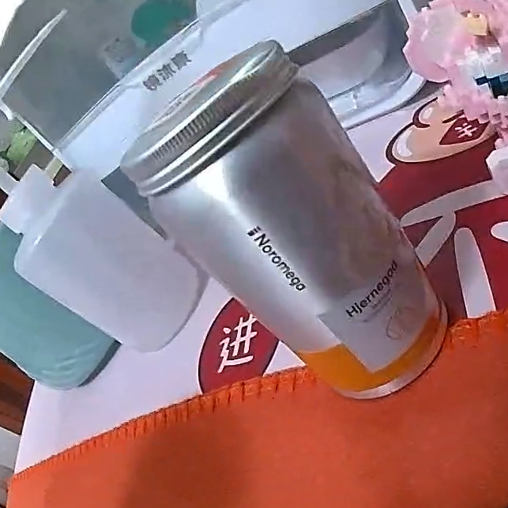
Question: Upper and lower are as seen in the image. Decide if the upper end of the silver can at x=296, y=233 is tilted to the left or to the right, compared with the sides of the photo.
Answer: to the left

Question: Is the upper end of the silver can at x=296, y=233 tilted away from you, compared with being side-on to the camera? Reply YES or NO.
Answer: NO

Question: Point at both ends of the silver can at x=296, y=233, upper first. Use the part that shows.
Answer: x=186, y=89 and x=413, y=379

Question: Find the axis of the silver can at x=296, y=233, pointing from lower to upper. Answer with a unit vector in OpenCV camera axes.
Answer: x=-0.62, y=-0.69, z=-0.38

